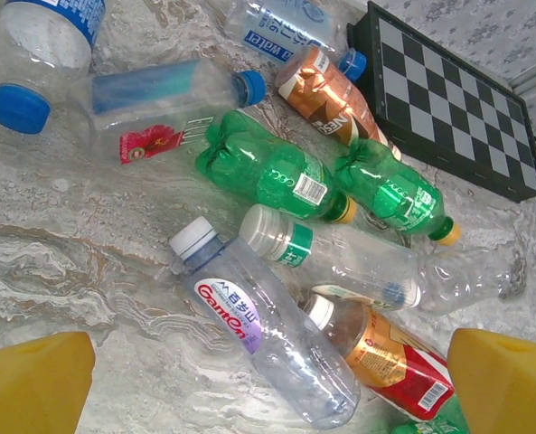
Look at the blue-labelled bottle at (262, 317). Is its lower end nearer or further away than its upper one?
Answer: Further away.
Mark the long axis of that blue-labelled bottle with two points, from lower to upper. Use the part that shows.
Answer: (352, 416) and (182, 229)
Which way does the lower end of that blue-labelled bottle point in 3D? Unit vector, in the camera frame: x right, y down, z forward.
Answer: [0.65, 0.75, 0.12]
